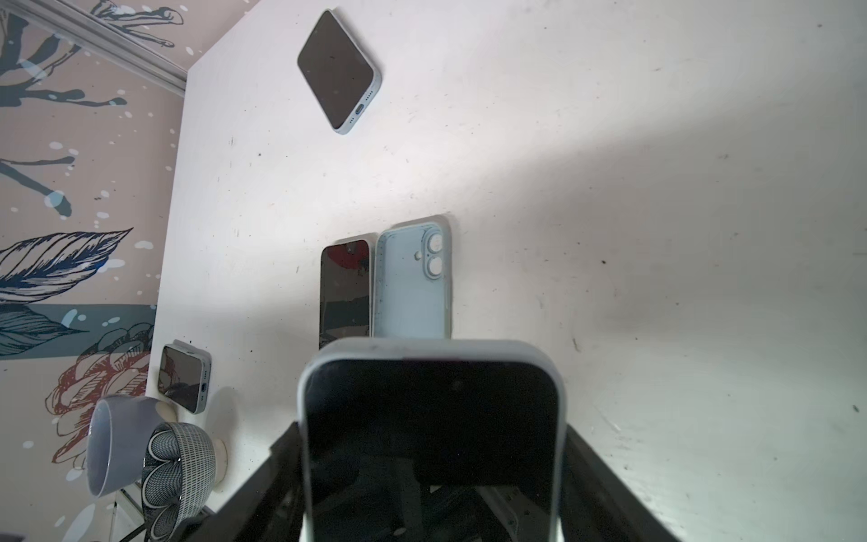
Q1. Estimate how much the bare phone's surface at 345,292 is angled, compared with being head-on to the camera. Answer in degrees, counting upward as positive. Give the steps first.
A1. Normal (right, down, forward): [-0.53, -0.07, -0.85]
Result: 2

